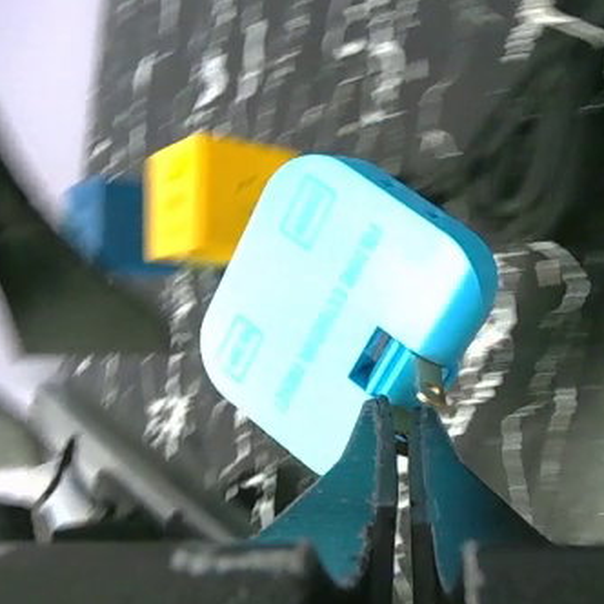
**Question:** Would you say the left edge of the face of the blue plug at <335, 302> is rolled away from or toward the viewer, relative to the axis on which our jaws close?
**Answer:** Away

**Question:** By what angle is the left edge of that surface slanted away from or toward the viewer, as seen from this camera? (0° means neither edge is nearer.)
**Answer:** Away by 26 degrees

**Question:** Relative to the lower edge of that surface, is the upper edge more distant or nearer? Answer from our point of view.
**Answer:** Nearer

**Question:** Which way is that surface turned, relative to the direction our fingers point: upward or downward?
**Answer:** Up

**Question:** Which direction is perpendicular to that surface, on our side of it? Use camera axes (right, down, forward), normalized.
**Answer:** (-0.47, 0.16, -0.87)

